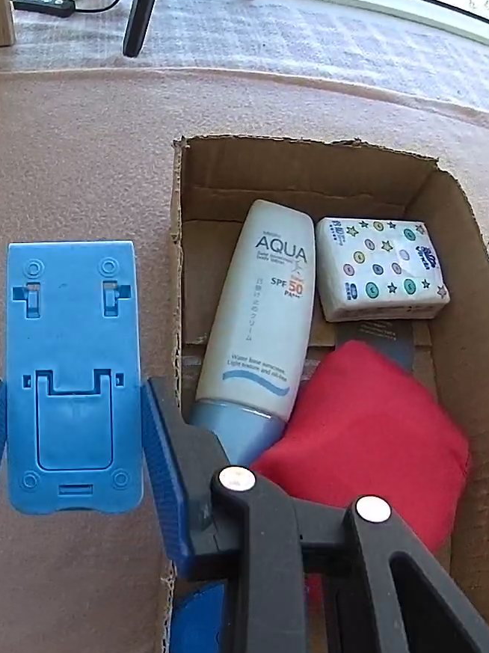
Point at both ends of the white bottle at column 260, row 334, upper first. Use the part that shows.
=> column 285, row 204 and column 225, row 461
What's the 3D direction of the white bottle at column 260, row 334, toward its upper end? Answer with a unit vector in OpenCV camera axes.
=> [0.22, -0.88, 0.42]
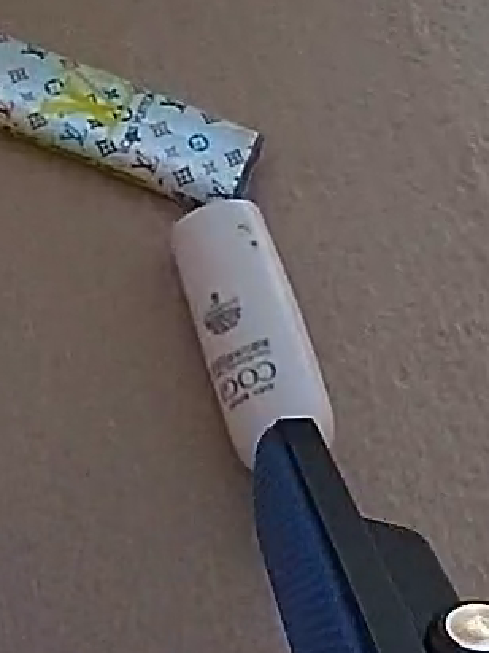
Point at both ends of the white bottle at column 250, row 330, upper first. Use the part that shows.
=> column 209, row 203 and column 289, row 457
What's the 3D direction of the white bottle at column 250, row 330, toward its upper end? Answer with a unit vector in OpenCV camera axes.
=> [-0.29, -0.91, 0.30]
